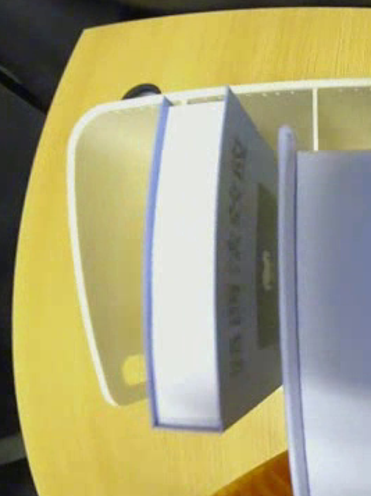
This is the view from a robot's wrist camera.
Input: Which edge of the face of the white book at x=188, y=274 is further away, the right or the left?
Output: the left edge
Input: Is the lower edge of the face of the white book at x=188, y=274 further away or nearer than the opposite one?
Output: nearer
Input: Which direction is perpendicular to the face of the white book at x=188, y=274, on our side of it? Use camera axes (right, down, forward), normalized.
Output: [-0.35, -0.20, -0.92]
